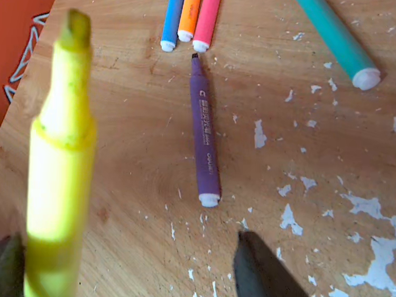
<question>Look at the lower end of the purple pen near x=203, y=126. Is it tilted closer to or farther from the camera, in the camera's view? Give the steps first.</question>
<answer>Ends: lower x=210, y=207; upper x=196, y=53
Axis, upper to lower (right, down, forward): [0.06, 0.93, -0.35]
Result: closer</answer>
